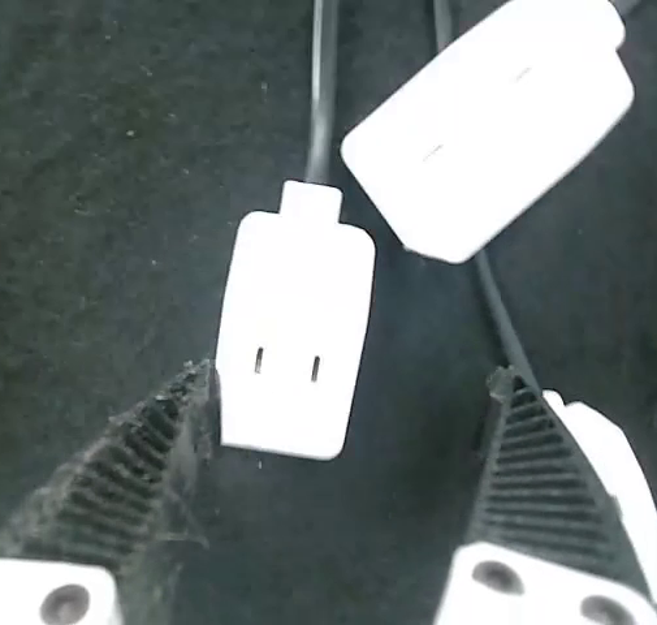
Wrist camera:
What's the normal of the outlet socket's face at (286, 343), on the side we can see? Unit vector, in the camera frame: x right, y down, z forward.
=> (0.11, 0.21, -0.97)
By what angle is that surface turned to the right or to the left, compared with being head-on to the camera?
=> 2 degrees to the right.
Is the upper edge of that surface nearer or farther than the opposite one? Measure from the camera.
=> Nearer.
